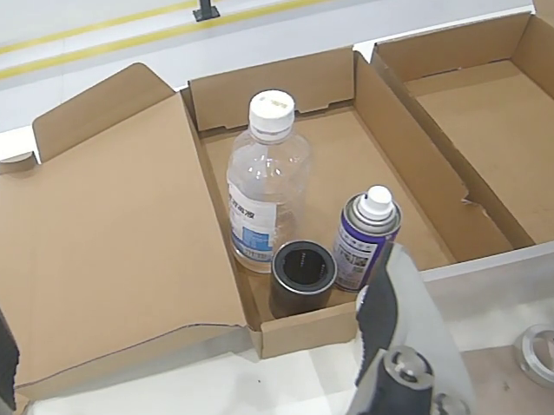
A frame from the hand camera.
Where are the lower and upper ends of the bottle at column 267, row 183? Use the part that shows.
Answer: column 256, row 272 and column 278, row 90
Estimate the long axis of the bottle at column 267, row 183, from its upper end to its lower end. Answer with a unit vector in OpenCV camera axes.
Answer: (-0.10, 0.74, 0.66)
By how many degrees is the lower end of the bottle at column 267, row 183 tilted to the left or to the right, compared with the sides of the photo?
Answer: left by 7°
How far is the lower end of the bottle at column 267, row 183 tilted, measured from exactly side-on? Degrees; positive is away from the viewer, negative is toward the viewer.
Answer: 41
